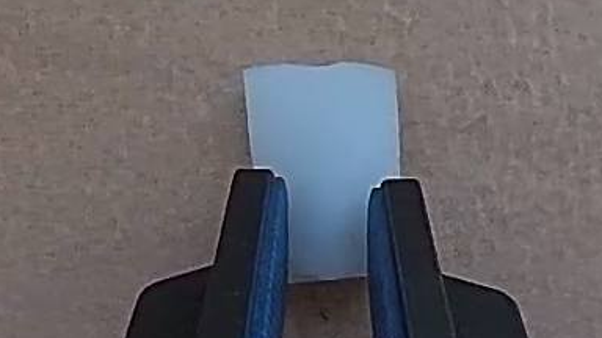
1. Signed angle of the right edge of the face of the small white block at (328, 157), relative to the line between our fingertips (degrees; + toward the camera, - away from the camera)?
-2
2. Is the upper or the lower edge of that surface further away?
the upper edge
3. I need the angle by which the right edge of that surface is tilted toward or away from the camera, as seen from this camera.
3 deg away from the camera
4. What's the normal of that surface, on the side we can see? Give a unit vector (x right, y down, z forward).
x=0.02, y=-0.16, z=-0.99
